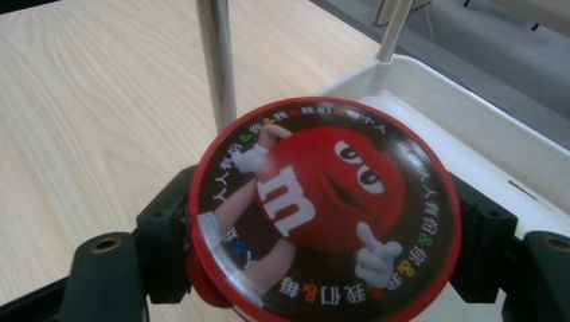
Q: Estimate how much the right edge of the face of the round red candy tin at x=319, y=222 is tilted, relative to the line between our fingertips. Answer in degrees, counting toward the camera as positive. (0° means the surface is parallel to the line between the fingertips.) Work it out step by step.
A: Normal (right, down, forward): (0.04, -0.52, -0.85)
Line between the fingertips: (1.00, 0.01, 0.01)
Result: -2
